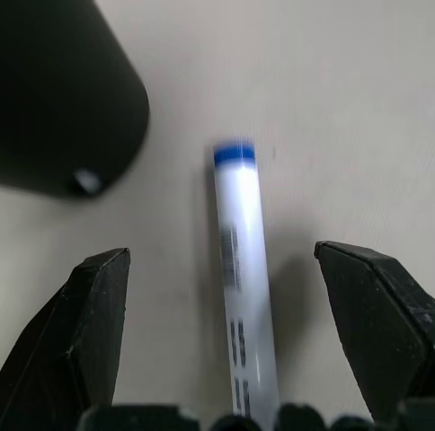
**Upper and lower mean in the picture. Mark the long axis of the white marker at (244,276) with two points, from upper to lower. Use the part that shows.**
(230,140) and (259,430)

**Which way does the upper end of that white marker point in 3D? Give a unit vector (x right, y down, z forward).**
x=-0.09, y=-0.97, z=0.21

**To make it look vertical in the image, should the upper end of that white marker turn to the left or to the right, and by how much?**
Turn it 6 degrees to the right

